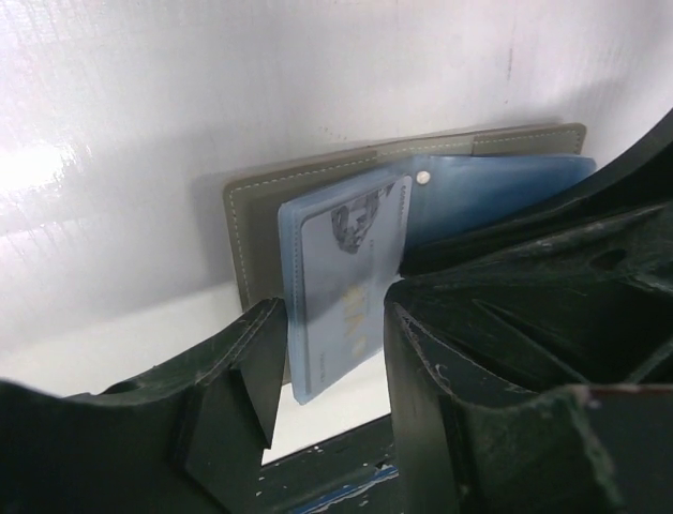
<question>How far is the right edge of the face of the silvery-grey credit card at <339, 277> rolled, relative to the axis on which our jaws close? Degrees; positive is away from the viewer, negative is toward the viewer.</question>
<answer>44</answer>
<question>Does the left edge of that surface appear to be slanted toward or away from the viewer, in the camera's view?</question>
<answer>Toward</answer>
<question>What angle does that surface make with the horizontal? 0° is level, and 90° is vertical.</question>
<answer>21°</answer>
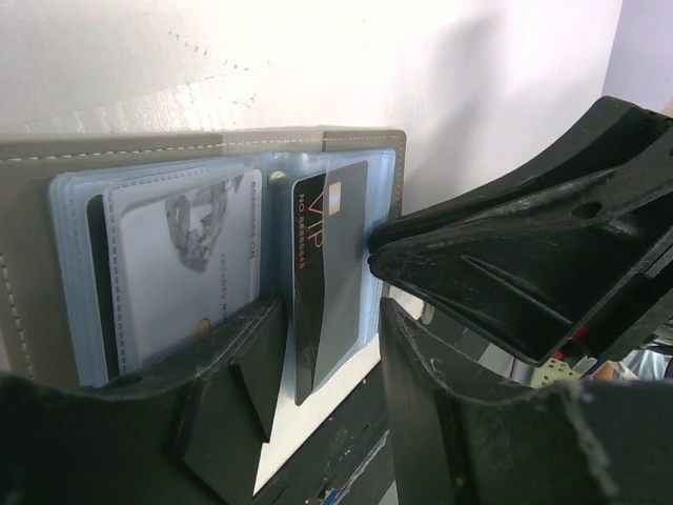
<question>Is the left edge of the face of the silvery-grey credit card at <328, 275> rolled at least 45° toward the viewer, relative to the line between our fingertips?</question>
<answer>Yes</answer>
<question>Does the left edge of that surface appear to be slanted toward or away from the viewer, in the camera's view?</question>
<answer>Toward</answer>
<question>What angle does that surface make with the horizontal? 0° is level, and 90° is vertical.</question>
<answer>9°</answer>
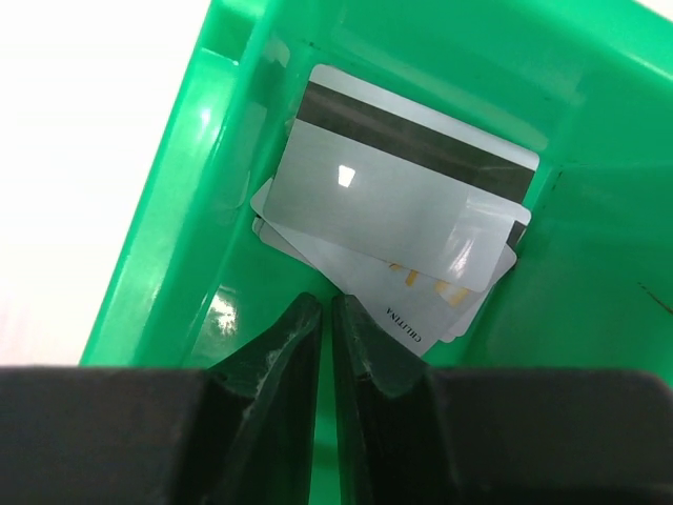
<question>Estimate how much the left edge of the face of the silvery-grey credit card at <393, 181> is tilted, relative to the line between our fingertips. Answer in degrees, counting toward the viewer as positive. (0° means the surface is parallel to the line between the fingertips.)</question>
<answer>7</answer>
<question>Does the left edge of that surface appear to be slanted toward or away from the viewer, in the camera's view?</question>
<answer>Toward</answer>
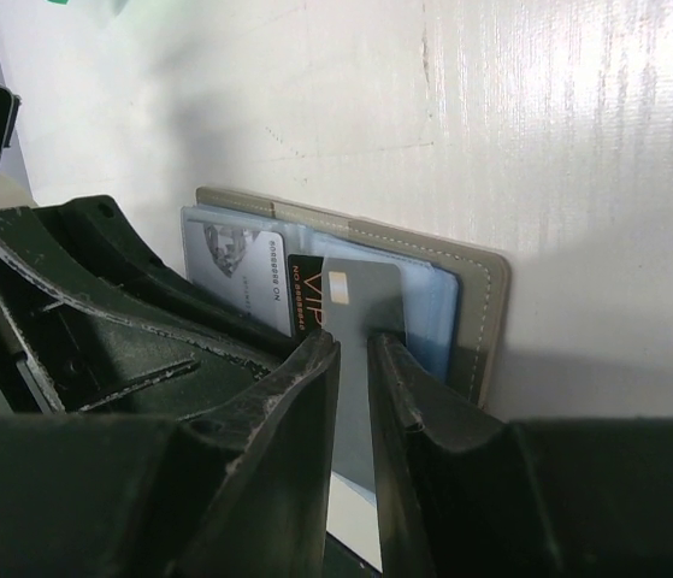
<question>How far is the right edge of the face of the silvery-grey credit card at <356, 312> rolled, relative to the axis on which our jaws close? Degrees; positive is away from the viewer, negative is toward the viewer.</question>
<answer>-44</answer>
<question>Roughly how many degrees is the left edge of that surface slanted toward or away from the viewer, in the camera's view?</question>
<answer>Away by 46°</answer>
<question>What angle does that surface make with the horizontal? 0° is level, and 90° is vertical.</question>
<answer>3°</answer>
